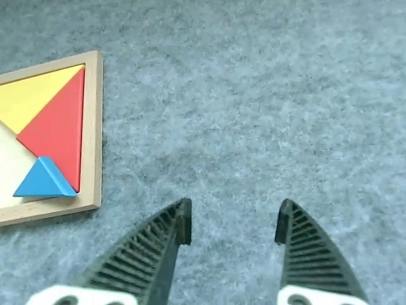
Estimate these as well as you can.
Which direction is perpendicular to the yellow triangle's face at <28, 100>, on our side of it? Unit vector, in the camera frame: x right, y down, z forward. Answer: x=-0.22, y=-0.40, z=-0.89
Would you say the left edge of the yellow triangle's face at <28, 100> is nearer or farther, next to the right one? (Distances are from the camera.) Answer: Farther
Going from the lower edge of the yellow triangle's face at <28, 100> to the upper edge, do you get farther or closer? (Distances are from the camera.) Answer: Farther
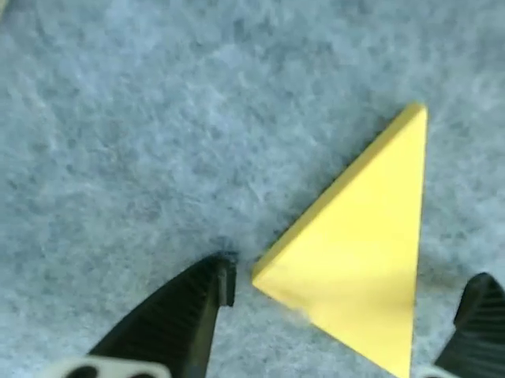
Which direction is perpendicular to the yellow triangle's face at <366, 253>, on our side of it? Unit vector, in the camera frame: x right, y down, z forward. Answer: x=-0.03, y=0.42, z=-0.91
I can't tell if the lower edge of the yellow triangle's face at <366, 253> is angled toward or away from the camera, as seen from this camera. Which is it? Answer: Away
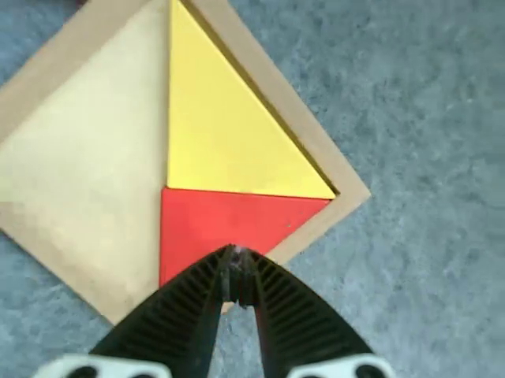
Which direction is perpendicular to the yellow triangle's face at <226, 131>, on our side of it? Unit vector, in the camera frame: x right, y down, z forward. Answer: x=0.09, y=0.23, z=-0.97
